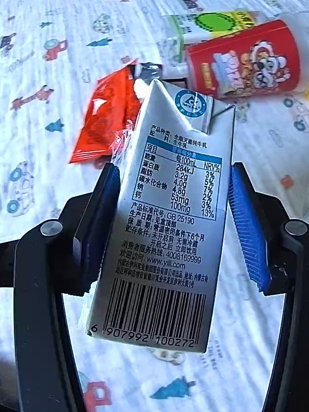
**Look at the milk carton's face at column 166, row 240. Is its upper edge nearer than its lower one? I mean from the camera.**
No.

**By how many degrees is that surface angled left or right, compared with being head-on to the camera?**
Right by 16°.

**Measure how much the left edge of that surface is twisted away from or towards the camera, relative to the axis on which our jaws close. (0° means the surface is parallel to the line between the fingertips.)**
Towards by 17°.

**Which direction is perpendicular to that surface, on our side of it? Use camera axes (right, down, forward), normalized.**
(0.24, -0.27, -0.93)

